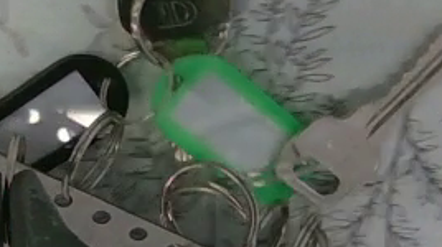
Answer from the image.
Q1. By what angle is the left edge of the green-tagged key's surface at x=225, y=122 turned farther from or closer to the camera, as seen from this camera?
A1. Closer to the camera by 12 deg

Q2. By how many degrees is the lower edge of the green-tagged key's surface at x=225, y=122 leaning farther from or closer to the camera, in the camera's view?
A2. Farther from the camera by 27 deg

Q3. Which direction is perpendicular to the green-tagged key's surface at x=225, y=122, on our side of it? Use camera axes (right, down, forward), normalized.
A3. x=0.19, y=0.44, z=-0.88

